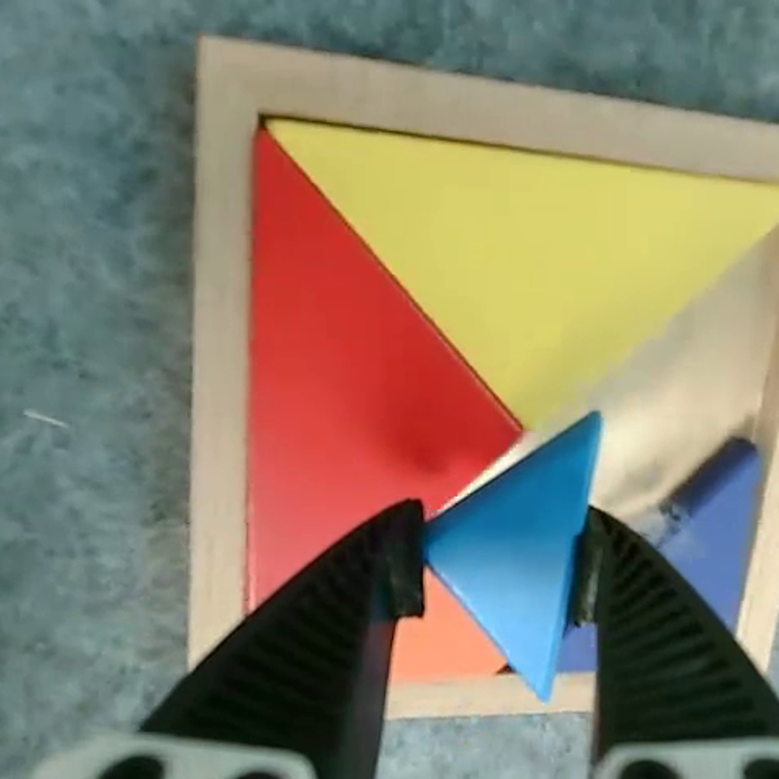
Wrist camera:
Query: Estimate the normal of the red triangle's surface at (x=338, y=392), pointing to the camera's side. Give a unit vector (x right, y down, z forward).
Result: (0.06, 0.25, -0.97)
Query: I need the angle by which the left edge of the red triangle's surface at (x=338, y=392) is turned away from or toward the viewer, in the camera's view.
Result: 0°
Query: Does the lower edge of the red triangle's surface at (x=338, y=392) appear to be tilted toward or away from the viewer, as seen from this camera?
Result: away
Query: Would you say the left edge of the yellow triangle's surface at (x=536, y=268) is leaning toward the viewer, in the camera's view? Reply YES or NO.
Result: YES
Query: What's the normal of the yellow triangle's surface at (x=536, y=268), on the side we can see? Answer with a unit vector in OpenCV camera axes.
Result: (0.09, 0.21, -0.97)
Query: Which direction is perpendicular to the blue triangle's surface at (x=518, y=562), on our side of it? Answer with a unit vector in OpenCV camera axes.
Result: (-0.20, -0.01, -0.98)
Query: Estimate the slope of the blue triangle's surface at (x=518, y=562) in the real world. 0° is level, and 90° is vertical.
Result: 21°
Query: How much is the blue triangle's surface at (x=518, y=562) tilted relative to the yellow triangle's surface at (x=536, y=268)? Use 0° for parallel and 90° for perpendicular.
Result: 21°
